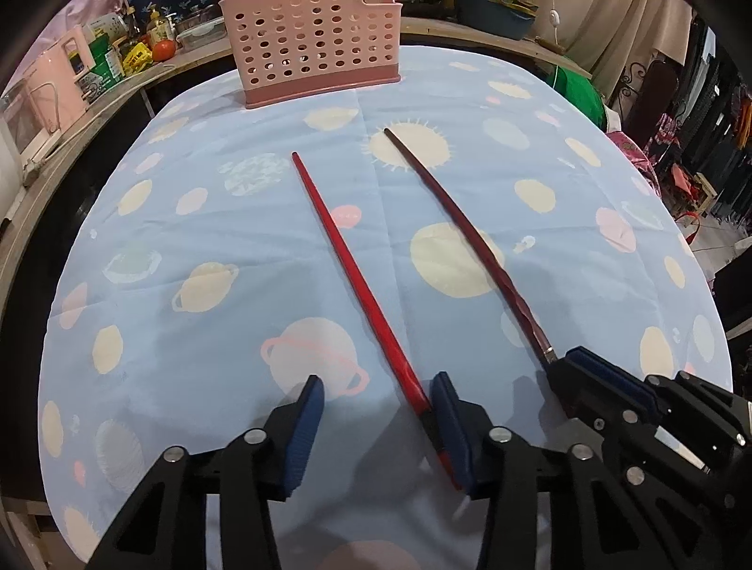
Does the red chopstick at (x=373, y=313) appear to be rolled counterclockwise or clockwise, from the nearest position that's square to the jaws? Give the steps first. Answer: Ends: upper (x=292, y=152); lower (x=455, y=473)
Axis, lower to upper (right, down, forward): [-0.42, -0.79, 0.44]
Fingers: [-0.01, -0.20, 0.98]
Result: CCW
